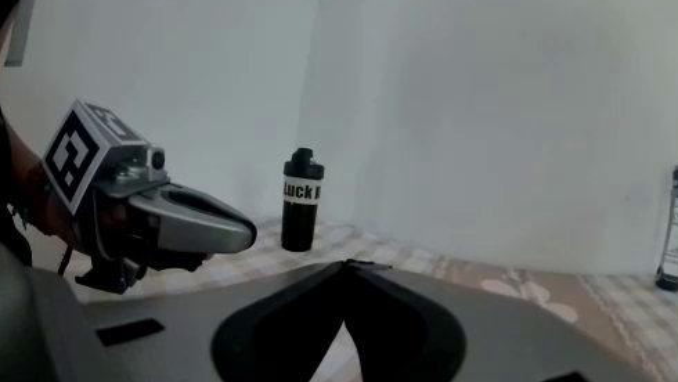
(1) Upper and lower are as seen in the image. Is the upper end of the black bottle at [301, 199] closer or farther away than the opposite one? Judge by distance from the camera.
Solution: closer
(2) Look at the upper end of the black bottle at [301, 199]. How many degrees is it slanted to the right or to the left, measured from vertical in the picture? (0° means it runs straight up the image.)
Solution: to the right by 7°
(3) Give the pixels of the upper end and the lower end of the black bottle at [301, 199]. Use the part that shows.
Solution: [308, 148] and [294, 251]
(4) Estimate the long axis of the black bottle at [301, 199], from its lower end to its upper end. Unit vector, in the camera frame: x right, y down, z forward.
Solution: x=0.14, y=-0.97, z=-0.17
